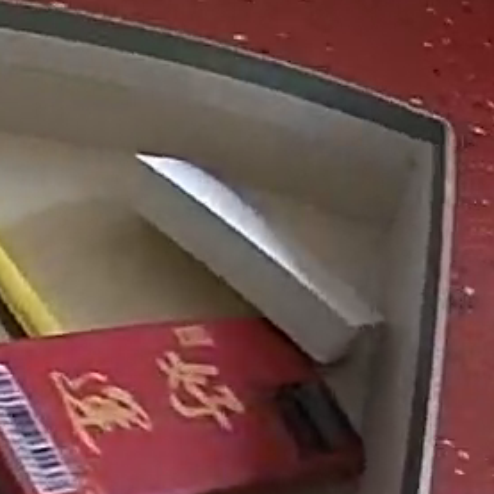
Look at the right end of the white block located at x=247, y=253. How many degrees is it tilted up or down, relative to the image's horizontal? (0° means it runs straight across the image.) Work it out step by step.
Ends: right x=358, y=351; left x=130, y=162
Result: 40° down

